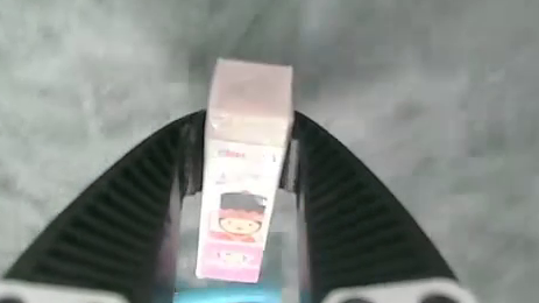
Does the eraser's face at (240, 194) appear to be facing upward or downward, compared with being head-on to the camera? downward
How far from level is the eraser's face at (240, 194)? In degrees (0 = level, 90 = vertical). 7 degrees
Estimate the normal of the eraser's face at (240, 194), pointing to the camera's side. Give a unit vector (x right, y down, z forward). (-0.09, 0.74, -0.67)
